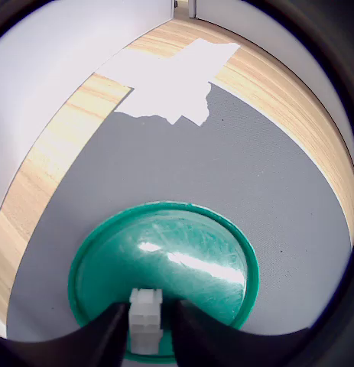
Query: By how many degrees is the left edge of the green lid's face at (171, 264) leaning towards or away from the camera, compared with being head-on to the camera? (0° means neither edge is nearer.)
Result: 2° towards
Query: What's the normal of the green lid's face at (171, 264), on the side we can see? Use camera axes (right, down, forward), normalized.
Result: (0.06, -0.21, -0.97)
